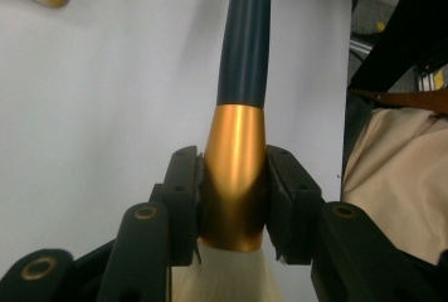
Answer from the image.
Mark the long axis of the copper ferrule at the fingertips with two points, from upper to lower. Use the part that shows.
239,104 and 230,250
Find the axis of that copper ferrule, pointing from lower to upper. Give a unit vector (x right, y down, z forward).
[0.06, -0.99, -0.08]
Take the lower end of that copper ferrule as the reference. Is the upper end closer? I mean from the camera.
yes
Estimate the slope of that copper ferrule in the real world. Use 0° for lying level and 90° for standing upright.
26°
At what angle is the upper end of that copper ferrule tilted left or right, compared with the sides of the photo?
4° right
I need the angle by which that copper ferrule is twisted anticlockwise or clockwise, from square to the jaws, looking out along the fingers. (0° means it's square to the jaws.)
3° clockwise
